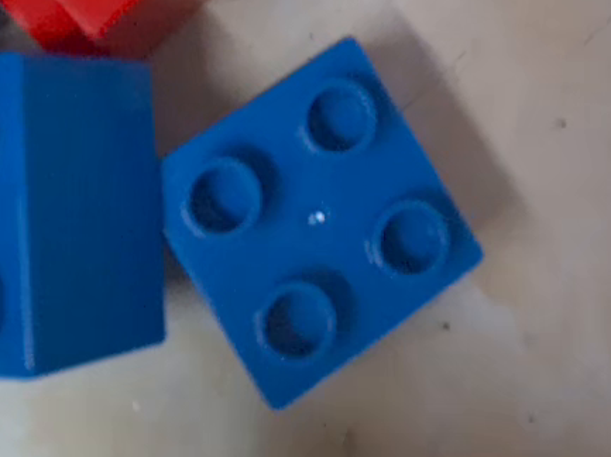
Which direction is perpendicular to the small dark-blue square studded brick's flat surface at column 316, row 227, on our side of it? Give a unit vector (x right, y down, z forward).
x=0.03, y=0.02, z=-1.00

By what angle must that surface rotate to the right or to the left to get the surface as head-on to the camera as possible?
turn it 3 degrees left

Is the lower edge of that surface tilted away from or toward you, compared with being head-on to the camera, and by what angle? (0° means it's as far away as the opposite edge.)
1 degree away

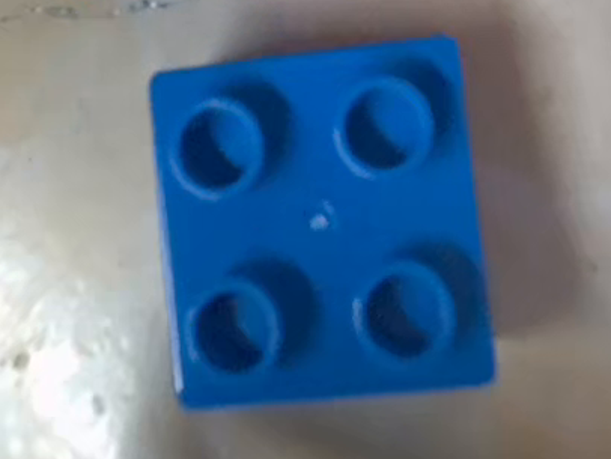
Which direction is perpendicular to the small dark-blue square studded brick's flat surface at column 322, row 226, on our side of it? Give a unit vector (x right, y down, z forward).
x=-0.09, y=0.10, z=-0.99

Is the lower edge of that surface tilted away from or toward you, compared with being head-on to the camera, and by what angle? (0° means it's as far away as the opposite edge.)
6 degrees away

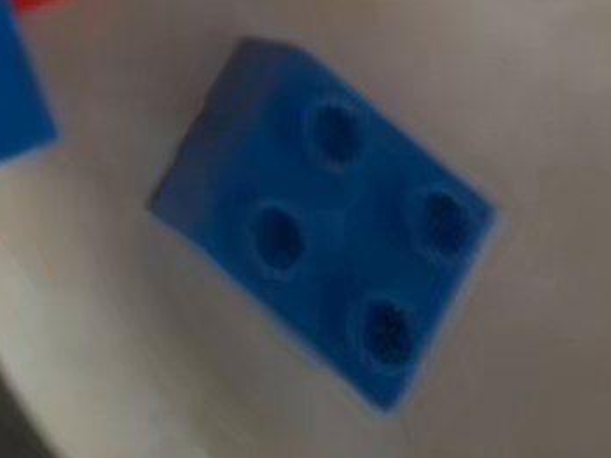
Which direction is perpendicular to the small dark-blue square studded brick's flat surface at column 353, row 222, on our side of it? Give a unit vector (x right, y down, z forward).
x=0.33, y=0.07, z=-0.94

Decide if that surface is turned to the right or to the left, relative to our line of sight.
right

